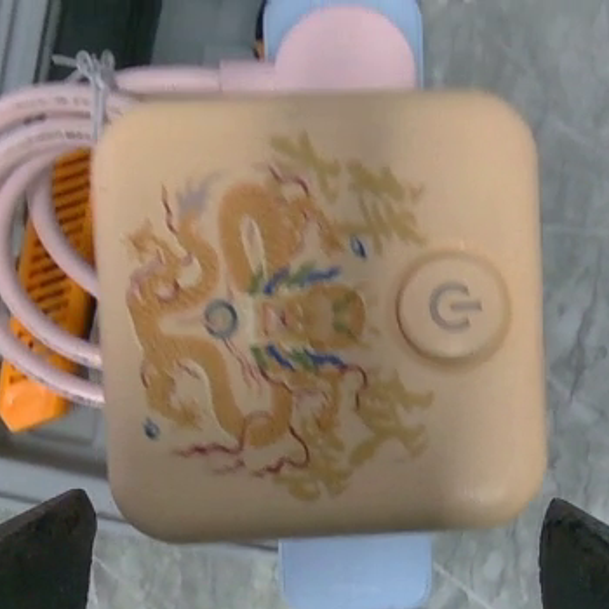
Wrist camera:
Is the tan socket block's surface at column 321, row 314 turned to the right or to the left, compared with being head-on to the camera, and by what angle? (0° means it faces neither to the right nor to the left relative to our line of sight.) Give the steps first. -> Normal (right, down, forward): [-0.03, -0.03, -1.00]
Result: 0 degrees
